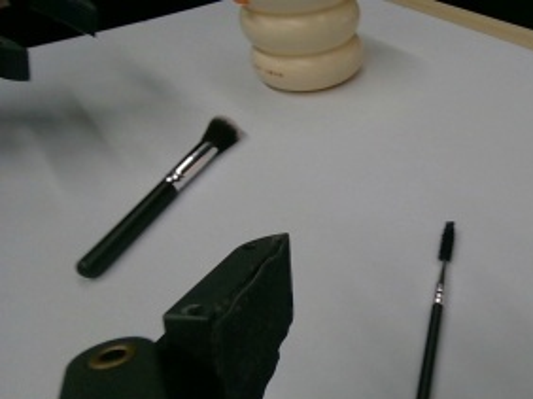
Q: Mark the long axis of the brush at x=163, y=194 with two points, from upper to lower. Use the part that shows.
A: x=232, y=122 and x=84, y=275
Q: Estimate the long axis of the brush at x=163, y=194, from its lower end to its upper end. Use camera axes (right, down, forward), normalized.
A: (0.46, -0.67, 0.59)
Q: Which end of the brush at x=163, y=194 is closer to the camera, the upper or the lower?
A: Lower.
